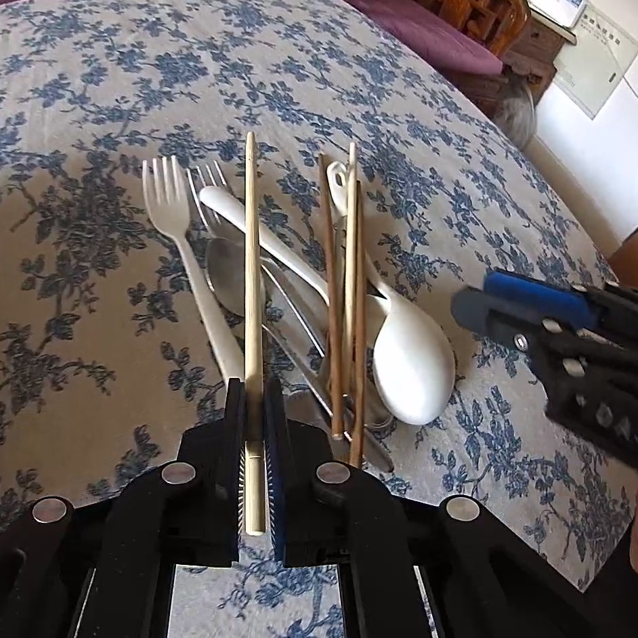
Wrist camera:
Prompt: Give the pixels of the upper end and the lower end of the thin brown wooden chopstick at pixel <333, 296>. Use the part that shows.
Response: <321, 154> and <338, 438>

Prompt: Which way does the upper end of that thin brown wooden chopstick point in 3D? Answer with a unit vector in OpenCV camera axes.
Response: x=-0.02, y=-0.83, z=0.56

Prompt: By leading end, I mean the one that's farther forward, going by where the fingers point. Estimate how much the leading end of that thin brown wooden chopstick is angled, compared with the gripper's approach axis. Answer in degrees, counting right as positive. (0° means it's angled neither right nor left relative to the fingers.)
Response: 5

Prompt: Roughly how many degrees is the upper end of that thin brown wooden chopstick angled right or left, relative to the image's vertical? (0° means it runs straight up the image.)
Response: 3° left

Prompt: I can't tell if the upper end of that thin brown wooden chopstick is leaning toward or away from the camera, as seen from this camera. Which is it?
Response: Away from the camera

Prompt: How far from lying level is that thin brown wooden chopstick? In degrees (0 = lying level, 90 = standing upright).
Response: 4°

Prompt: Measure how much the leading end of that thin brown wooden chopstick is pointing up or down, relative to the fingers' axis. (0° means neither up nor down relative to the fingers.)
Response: 37° up

